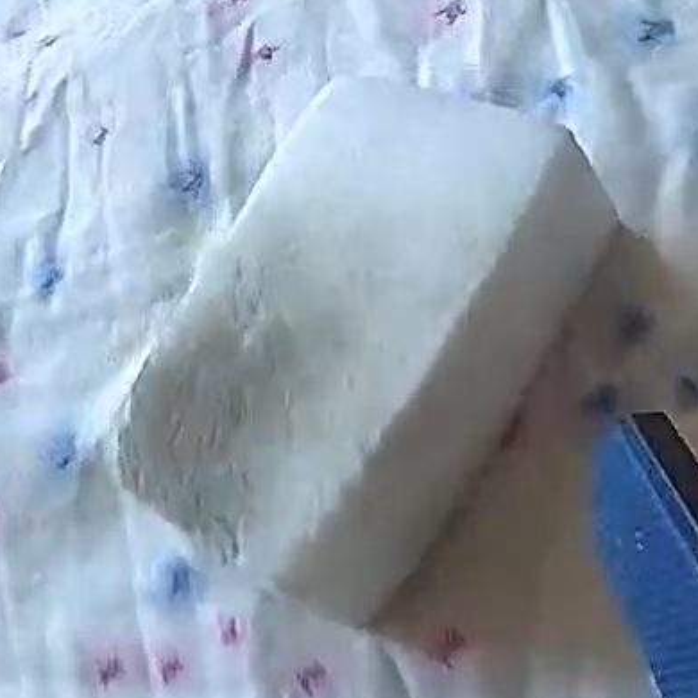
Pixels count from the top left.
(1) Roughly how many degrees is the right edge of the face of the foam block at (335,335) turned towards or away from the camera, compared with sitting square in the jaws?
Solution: 29 degrees towards.
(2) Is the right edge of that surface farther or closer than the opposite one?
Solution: Closer.
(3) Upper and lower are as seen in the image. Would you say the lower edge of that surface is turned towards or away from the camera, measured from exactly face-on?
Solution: Towards.
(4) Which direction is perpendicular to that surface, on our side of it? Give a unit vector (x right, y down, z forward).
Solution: [-0.43, -0.41, -0.80]
